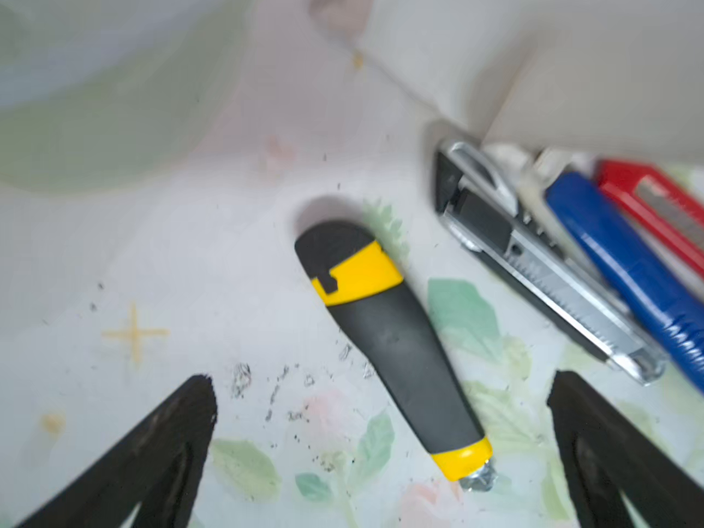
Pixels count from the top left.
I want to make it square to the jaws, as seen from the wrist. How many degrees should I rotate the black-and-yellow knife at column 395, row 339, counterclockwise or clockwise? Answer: turn it clockwise by 34 degrees
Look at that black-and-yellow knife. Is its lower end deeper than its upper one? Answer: yep
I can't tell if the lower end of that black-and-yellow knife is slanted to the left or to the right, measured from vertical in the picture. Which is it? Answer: to the right
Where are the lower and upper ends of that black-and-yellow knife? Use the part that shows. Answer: column 489, row 489 and column 321, row 219
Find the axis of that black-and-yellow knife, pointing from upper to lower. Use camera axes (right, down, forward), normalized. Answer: x=0.55, y=0.81, z=0.20
